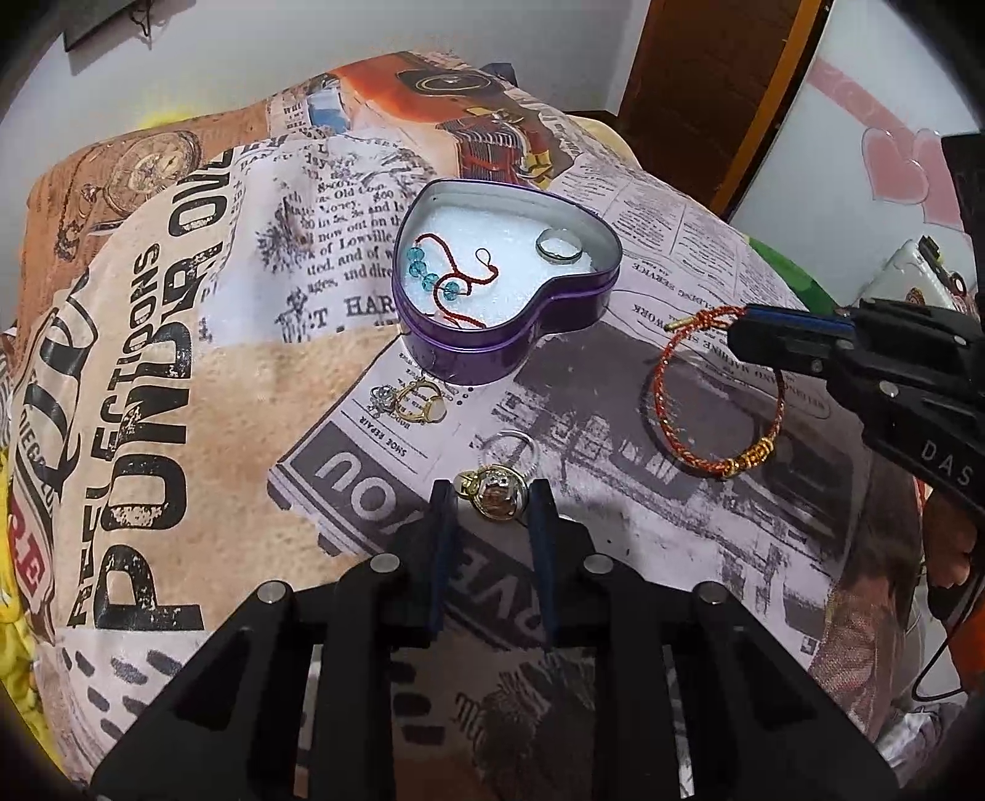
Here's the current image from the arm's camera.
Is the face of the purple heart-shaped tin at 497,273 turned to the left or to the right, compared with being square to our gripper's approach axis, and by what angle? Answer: 1° to the right
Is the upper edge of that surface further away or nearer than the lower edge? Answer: Further away
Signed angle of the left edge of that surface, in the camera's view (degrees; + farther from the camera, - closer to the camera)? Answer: -3
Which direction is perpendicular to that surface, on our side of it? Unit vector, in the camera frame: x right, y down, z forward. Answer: (0.02, -0.48, -0.88)
